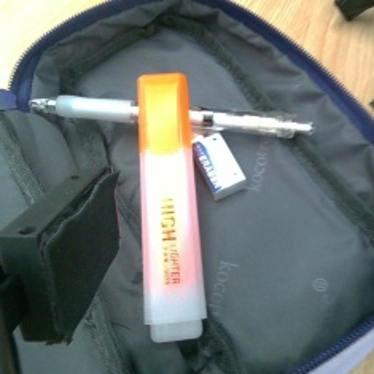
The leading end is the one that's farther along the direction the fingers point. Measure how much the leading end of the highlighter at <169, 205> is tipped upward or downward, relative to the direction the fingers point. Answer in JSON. {"direction": "up", "degrees": 58}
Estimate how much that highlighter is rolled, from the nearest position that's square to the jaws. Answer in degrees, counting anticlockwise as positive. 6
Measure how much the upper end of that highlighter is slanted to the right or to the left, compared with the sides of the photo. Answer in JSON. {"direction": "left", "degrees": 3}
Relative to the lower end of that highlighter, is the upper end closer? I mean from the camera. No
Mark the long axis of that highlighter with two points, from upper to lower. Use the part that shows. <162, 73> and <176, 340>
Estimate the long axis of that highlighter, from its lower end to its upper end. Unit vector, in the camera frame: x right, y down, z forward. (-0.06, -0.96, 0.28)
